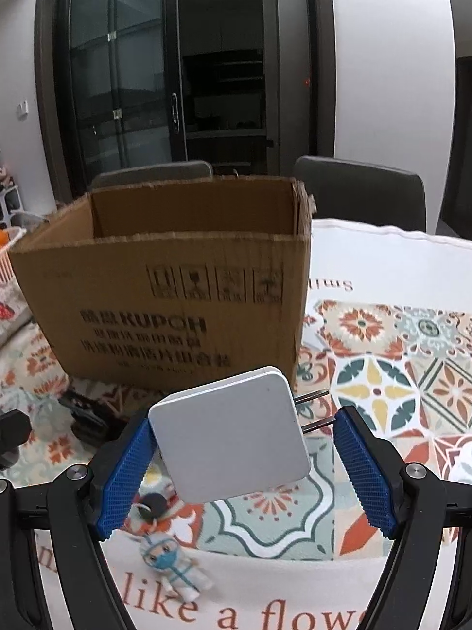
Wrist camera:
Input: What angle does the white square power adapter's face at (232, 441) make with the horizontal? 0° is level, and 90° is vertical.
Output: 49 deg
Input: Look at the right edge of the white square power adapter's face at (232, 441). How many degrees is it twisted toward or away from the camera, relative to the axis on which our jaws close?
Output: Toward by 1 deg
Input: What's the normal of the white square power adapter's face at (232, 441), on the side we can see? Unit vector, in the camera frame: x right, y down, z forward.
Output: (-0.04, -0.04, -1.00)
